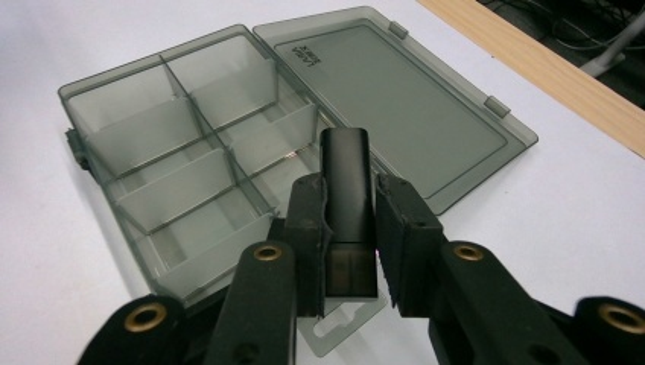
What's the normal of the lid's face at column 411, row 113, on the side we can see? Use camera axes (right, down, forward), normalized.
x=0.08, y=-0.51, z=-0.86
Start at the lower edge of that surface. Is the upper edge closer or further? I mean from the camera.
further
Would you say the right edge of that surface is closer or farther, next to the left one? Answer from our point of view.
farther
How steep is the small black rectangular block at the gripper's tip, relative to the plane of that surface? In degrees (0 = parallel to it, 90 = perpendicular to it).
10 deg
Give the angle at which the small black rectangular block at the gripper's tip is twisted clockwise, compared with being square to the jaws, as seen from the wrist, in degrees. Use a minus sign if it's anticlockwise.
-4
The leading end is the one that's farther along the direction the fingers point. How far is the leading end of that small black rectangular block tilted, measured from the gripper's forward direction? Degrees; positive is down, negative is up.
-51
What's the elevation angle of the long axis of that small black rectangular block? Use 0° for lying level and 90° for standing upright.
10 deg
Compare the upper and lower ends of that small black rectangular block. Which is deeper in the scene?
upper
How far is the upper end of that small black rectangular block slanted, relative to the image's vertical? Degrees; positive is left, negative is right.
5
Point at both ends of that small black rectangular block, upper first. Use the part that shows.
column 342, row 127 and column 355, row 298
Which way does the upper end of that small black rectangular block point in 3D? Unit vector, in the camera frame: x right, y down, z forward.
x=-0.05, y=-0.94, z=0.35
